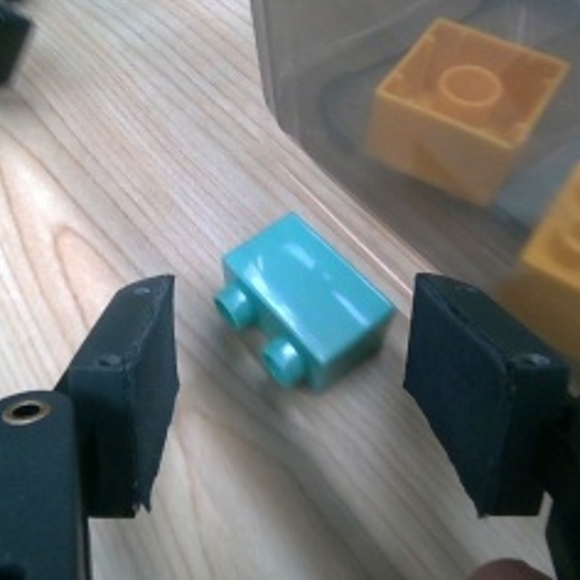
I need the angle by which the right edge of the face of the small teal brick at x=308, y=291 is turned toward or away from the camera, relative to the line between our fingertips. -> toward the camera by 4°
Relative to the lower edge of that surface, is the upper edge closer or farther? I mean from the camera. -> farther
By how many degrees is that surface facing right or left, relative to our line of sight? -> right by 2°
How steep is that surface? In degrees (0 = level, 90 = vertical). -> 1°
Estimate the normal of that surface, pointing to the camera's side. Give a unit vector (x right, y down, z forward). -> (0.00, -0.52, -0.86)
